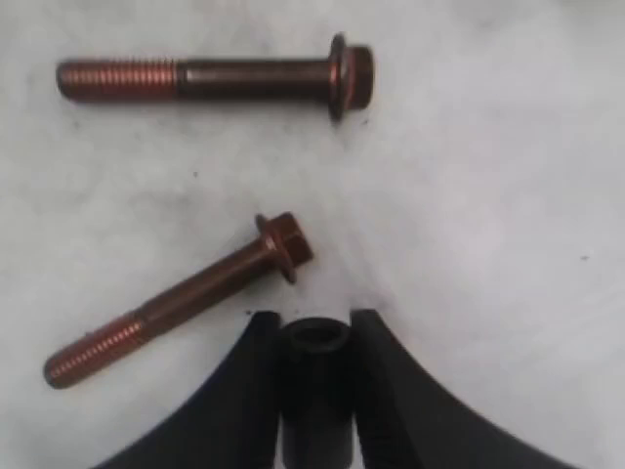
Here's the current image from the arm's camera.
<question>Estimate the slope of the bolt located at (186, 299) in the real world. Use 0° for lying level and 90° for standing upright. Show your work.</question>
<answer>Ends: right (302, 232); left (46, 380)
Axis, left to right (right, down, forward): (0.87, -0.50, 0.03)
Up: (0.20, 0.21, -0.96)
Result: 2 degrees</answer>
